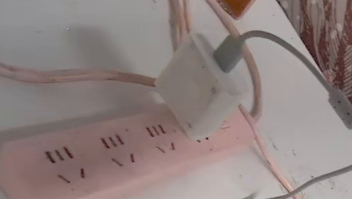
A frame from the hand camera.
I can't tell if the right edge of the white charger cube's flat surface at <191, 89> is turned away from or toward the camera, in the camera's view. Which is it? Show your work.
Normal (right, down, forward): x=-0.68, y=0.14, z=-0.72
Result: Toward

